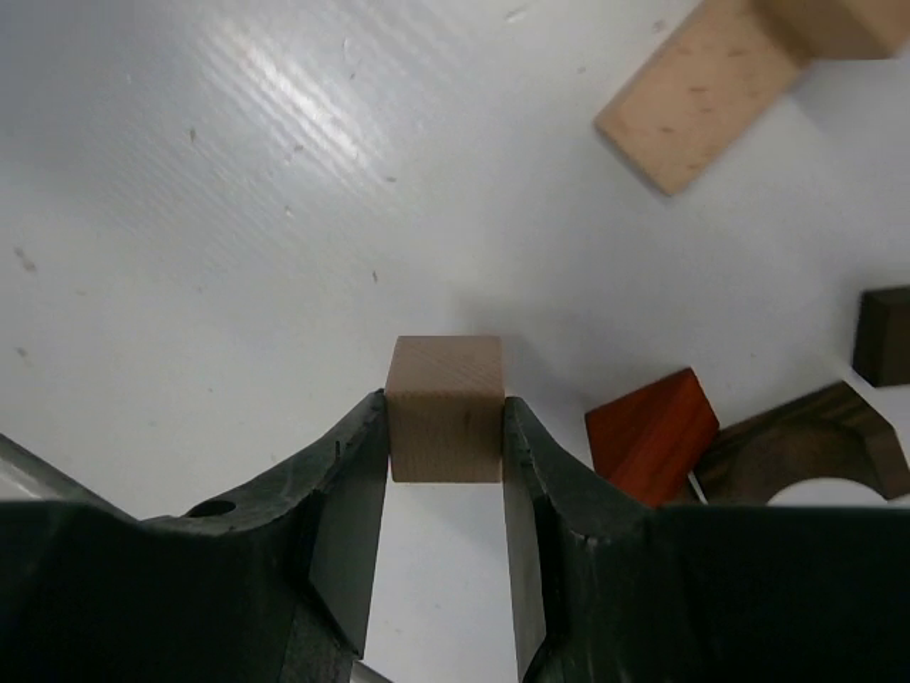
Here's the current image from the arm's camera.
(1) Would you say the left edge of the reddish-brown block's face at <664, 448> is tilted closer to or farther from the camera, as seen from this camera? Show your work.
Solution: Normal (right, down, forward): [0.51, -0.03, -0.86]
Result: Closer to the camera.
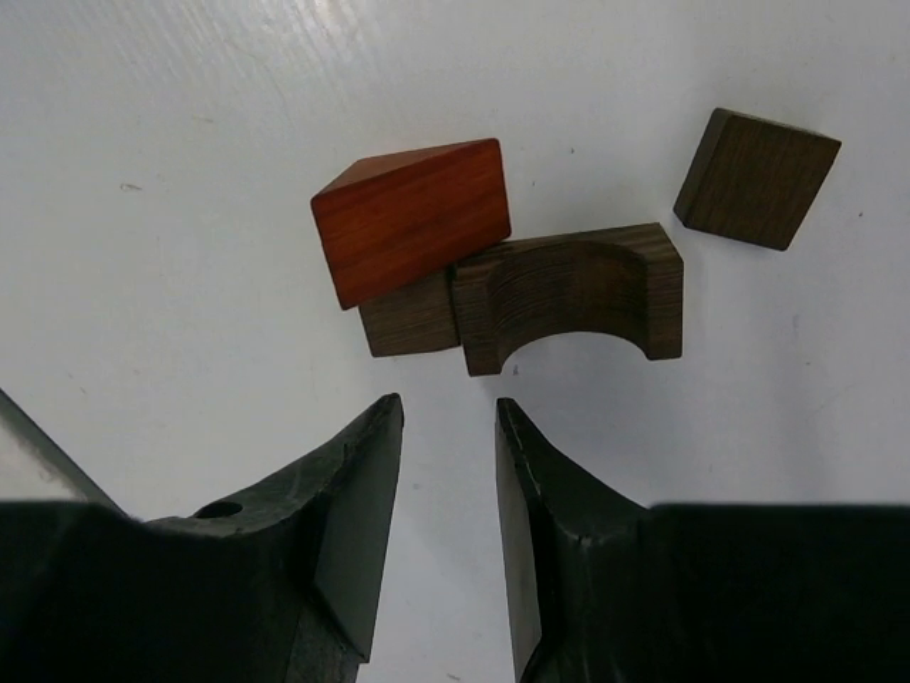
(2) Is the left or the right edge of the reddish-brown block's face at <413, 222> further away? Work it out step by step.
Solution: Normal (right, down, forward): [0.60, 0.24, -0.76]
Result: The right edge.
